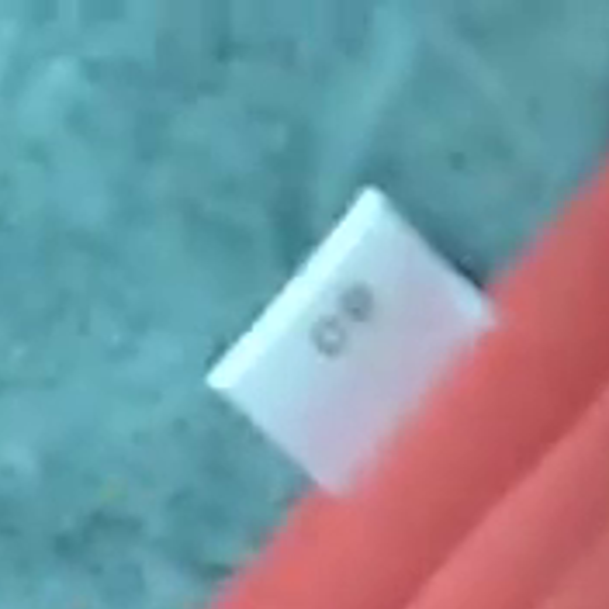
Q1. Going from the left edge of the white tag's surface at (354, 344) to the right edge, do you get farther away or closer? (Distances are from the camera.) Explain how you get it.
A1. Normal (right, down, forward): [0.21, 0.16, -0.96]
Result: farther away

